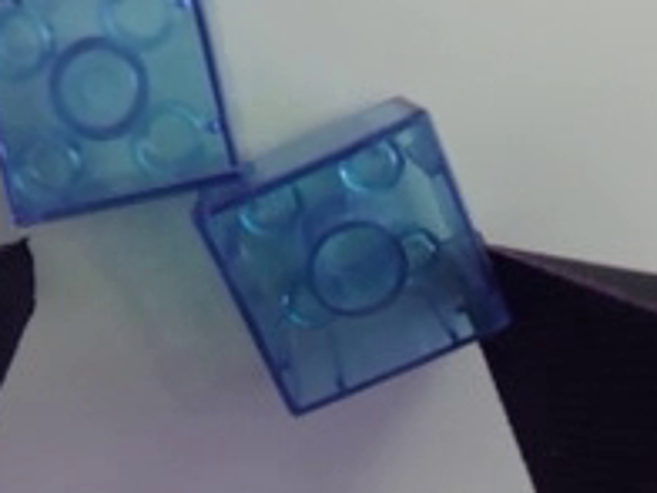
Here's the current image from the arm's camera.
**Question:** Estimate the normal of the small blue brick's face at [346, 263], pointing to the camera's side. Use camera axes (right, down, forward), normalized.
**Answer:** [0.04, 0.27, -0.96]

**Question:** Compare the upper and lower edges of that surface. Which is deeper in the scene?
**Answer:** The lower edge.

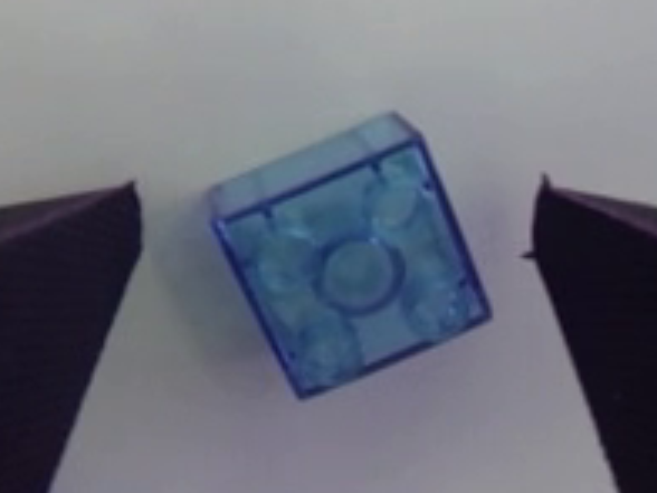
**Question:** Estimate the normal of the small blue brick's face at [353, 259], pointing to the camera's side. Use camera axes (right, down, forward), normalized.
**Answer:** [0.09, 0.24, -0.97]

